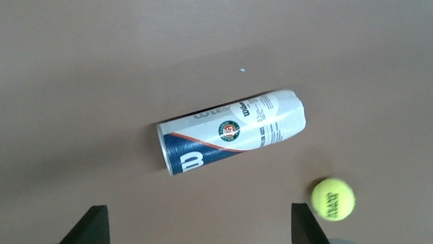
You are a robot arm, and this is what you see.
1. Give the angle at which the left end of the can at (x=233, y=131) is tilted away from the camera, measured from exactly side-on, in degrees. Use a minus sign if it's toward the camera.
-13
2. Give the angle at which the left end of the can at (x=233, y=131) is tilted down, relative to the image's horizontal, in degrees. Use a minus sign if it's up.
19
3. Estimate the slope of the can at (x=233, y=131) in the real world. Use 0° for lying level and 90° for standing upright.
2°
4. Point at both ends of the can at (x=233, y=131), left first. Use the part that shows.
(x=163, y=154) and (x=303, y=107)
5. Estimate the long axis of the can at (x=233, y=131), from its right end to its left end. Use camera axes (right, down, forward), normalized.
[-0.94, 0.31, -0.18]
